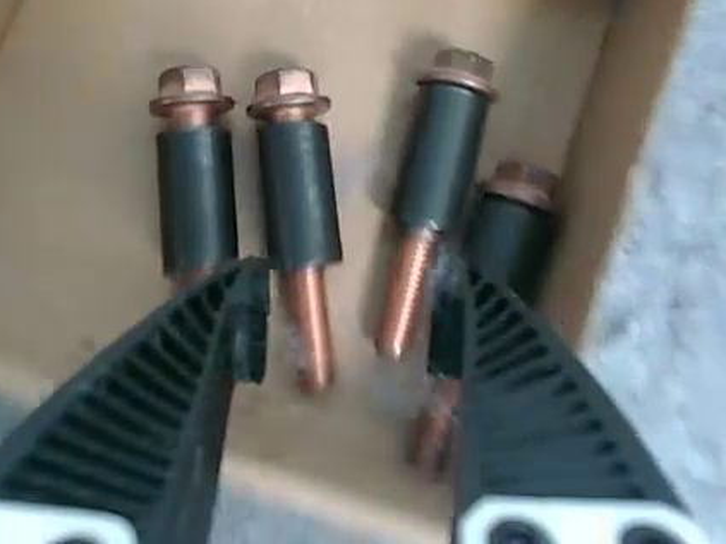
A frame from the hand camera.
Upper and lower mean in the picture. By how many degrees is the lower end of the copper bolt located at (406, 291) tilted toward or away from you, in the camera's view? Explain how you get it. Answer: Ends: lower (389, 358); upper (423, 226)
Axis, upper to lower (right, down, forward): x=-0.26, y=0.96, z=0.05
Result: Away by 4°
